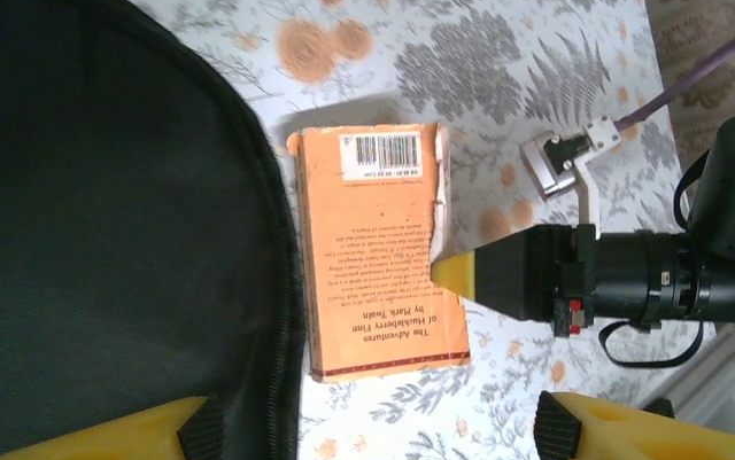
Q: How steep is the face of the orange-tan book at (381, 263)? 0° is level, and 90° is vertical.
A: 16°
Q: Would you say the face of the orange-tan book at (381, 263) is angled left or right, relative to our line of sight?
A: right
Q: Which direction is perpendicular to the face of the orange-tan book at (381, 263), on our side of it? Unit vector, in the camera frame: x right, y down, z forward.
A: x=0.22, y=-0.06, z=-0.97
